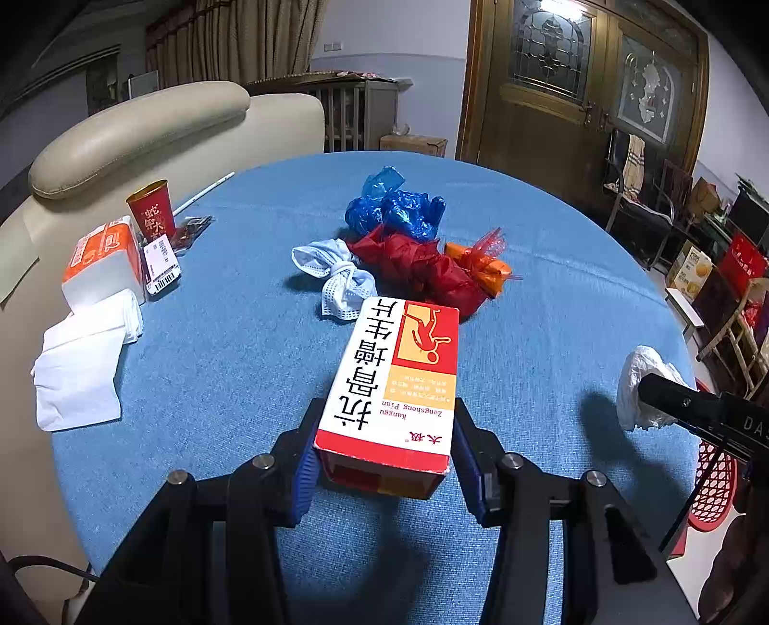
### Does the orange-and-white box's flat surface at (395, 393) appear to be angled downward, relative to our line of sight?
nope

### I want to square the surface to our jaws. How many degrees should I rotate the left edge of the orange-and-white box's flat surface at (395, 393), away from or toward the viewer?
turn it away from the viewer by 1°

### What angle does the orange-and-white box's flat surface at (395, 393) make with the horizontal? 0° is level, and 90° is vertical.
1°

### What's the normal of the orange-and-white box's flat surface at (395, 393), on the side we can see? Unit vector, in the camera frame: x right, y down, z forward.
[0.04, -0.73, -0.69]

